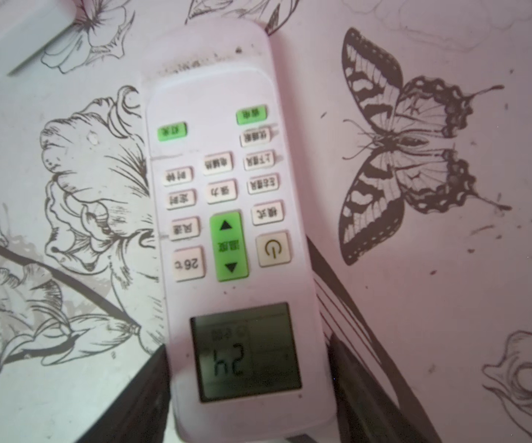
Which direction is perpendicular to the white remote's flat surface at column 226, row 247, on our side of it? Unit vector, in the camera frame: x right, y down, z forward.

(-0.02, -0.10, -0.99)

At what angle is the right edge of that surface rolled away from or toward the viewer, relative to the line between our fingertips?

Toward by 6 degrees

